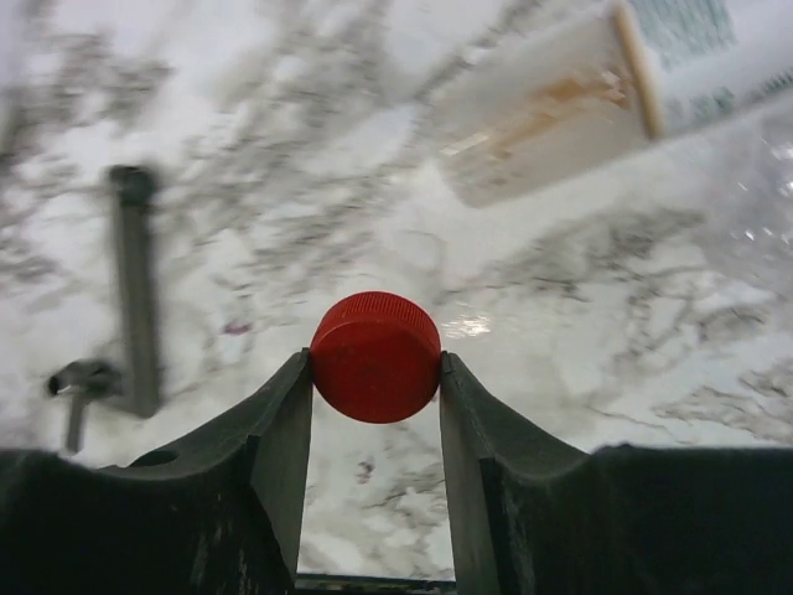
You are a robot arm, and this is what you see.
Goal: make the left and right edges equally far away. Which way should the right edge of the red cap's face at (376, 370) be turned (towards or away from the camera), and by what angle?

Turn it 7° away from the camera

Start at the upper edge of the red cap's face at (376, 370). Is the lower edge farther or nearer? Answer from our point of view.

Farther

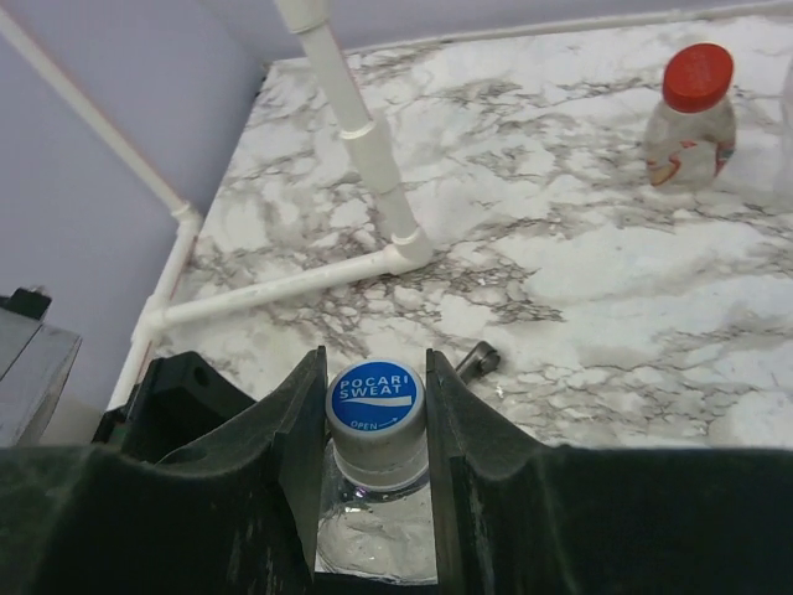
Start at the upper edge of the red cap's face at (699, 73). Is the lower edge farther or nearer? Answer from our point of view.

Nearer

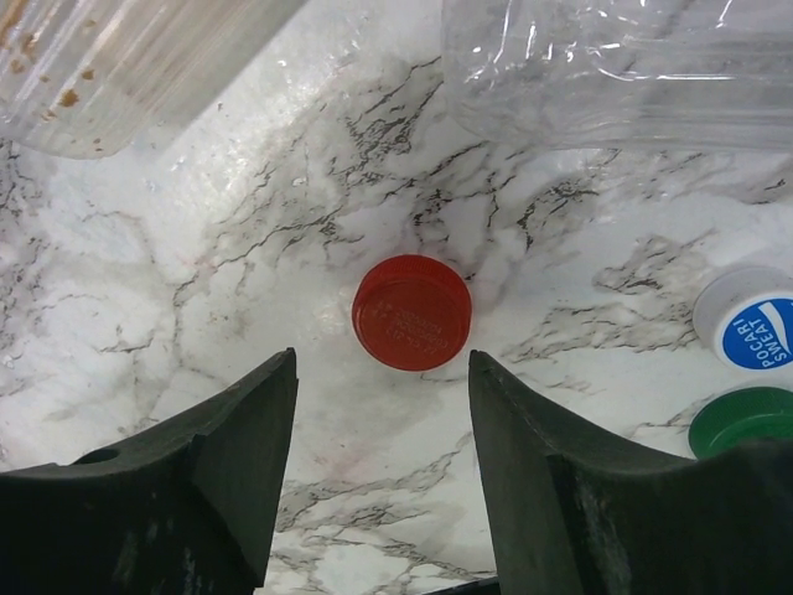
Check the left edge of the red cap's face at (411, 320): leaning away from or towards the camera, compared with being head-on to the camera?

Away

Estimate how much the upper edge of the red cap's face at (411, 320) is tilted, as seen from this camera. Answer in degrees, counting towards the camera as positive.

32

